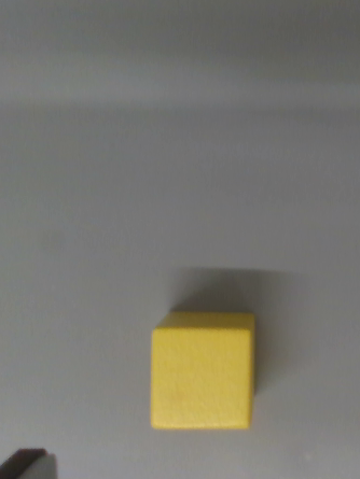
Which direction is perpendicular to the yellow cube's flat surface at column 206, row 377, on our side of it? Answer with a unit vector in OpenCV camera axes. (-0.12, 0.07, -0.99)
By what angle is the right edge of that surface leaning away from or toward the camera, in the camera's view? 5 degrees toward
